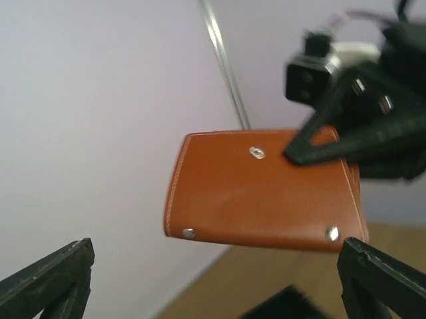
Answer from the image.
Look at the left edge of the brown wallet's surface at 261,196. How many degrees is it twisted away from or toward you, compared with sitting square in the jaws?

away by 10°

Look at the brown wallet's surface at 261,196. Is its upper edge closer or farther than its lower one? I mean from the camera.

farther

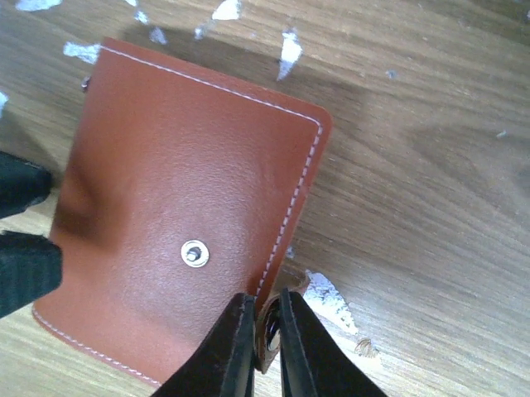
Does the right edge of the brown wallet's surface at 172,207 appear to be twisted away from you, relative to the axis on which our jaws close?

no

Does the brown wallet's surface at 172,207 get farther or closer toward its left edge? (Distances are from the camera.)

farther

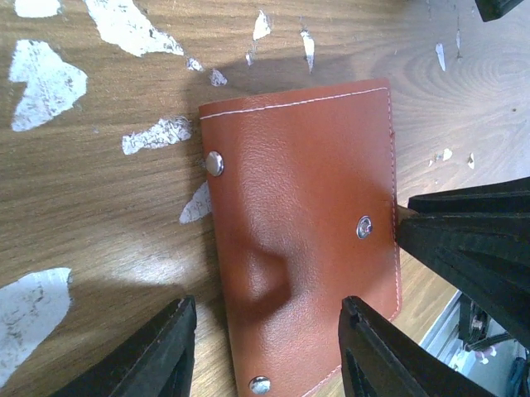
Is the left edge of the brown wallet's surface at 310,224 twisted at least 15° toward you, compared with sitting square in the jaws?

yes

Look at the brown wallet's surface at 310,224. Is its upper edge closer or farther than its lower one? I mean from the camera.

closer

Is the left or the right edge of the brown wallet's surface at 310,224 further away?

right

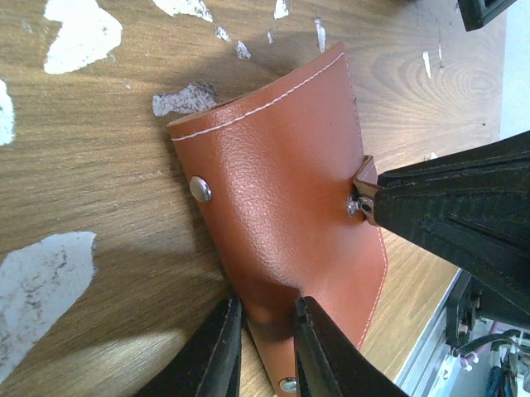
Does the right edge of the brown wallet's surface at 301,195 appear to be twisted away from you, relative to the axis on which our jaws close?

yes

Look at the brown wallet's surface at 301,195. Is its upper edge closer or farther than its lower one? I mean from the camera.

closer

